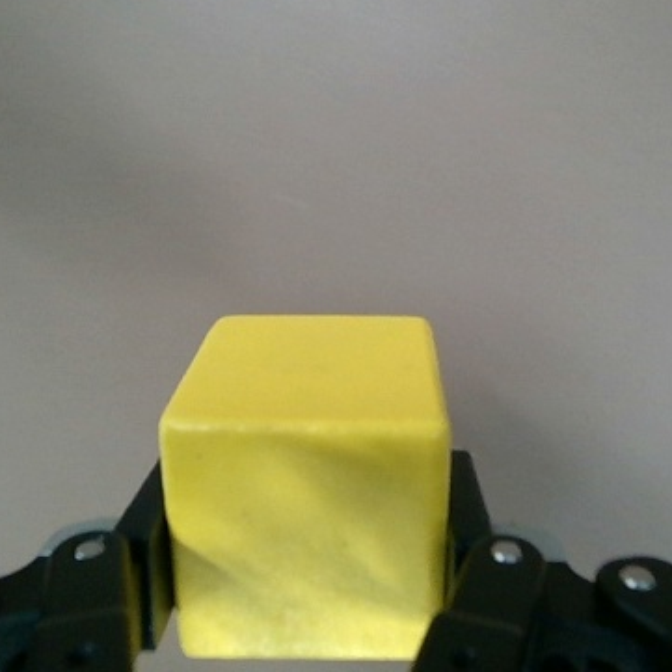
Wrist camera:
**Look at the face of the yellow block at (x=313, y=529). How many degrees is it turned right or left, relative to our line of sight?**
left by 8 degrees

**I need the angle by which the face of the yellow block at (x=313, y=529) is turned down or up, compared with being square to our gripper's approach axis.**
down by 6 degrees

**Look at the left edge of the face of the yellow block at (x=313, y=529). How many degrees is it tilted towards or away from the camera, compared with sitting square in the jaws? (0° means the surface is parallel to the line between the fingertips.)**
away from the camera by 3 degrees

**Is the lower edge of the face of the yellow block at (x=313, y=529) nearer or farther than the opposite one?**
farther

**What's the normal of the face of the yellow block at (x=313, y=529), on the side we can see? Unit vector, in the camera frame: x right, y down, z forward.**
[-0.09, 0.36, -0.93]

